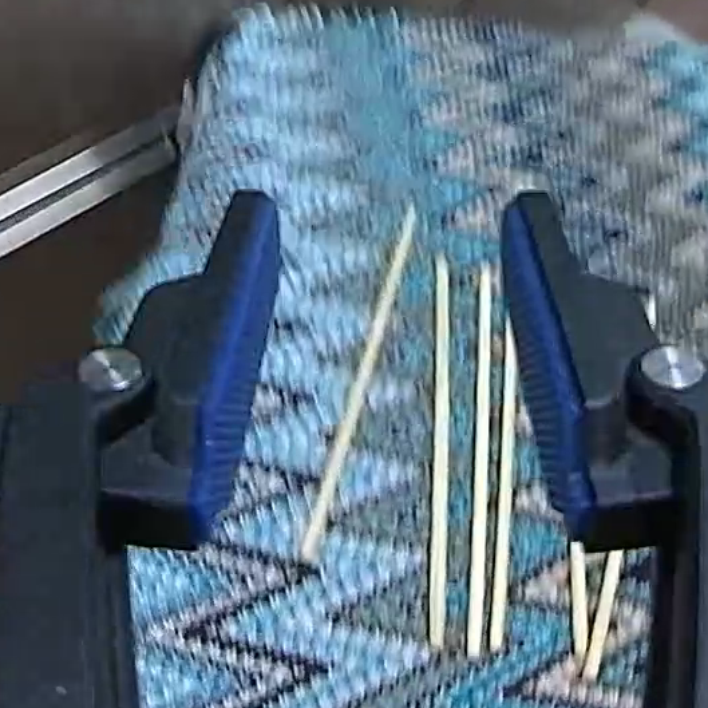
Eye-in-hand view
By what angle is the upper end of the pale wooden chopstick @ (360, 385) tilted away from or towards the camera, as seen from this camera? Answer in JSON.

{"direction": "away", "degrees": 30}

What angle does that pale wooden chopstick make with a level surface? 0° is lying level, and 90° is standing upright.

0 degrees

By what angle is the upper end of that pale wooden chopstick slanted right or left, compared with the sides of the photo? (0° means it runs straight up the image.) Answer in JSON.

{"direction": "right", "degrees": 17}

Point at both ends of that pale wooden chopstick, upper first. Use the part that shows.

(414, 205) and (303, 562)

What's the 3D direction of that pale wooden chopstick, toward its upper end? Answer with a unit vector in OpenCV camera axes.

[0.26, -0.82, 0.51]

